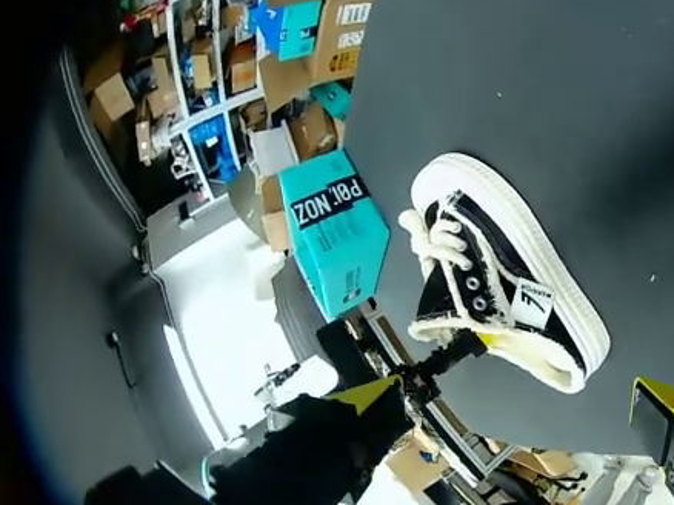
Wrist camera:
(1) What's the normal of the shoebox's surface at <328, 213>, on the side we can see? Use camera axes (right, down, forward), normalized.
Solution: (0.01, -0.44, -0.90)
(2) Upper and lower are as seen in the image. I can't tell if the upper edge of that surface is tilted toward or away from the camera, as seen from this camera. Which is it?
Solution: away
